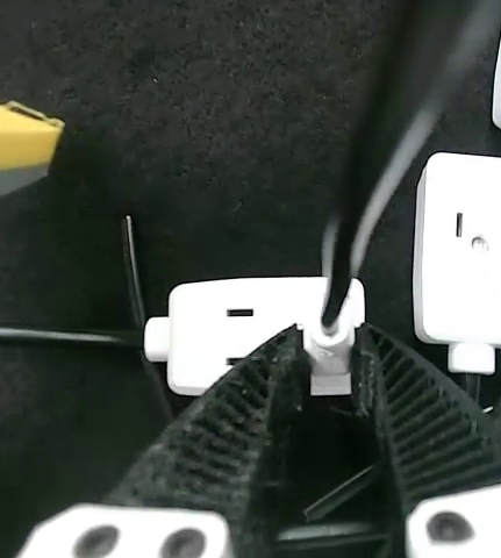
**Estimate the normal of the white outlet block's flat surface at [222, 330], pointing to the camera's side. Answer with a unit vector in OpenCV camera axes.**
[-0.25, -0.15, -0.96]

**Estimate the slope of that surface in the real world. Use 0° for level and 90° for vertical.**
5 deg

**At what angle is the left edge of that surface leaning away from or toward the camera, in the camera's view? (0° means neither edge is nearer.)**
17 deg away

